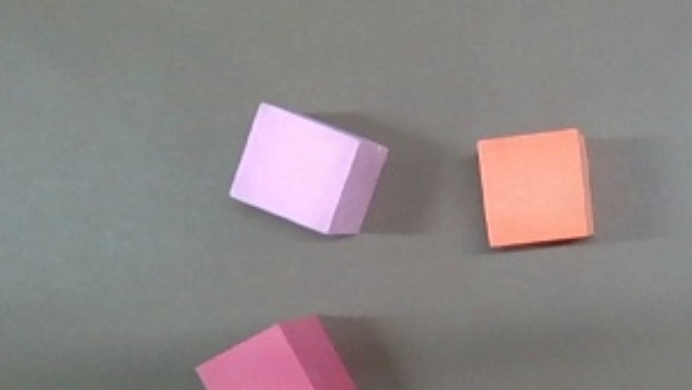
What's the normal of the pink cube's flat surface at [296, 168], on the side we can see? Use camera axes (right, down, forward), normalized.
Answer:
(-0.33, -0.01, -0.94)
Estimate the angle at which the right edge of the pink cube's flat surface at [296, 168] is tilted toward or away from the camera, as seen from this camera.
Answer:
toward by 22 deg
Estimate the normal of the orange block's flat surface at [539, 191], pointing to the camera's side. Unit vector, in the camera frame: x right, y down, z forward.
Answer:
(-0.35, -0.03, -0.94)
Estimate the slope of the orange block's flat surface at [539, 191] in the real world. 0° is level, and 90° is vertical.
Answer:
0 deg
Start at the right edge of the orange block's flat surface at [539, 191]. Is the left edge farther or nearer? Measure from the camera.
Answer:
farther
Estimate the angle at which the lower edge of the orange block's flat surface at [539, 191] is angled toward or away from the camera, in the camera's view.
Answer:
toward by 2 deg
